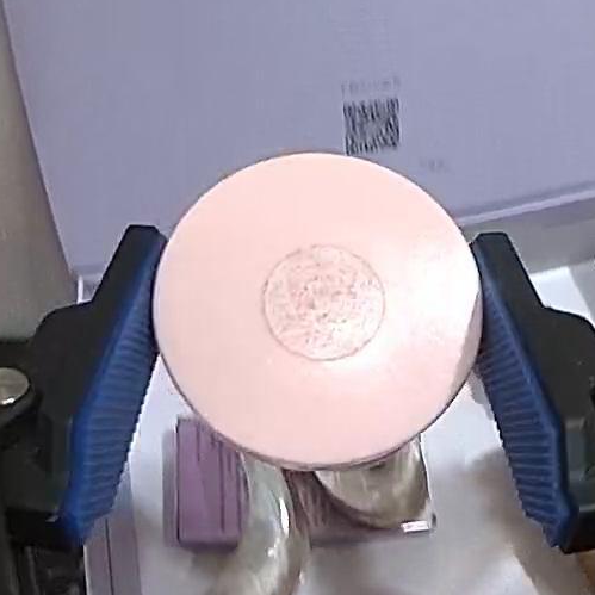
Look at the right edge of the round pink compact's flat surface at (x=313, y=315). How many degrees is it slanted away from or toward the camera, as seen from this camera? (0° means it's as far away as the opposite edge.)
3 degrees away
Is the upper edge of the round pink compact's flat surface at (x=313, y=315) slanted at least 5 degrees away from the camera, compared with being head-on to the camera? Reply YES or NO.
YES
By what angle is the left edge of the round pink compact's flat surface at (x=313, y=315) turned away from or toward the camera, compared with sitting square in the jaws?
2 degrees toward
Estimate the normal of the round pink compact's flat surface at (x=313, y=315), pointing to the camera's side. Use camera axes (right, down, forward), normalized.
[0.03, -0.26, -0.97]
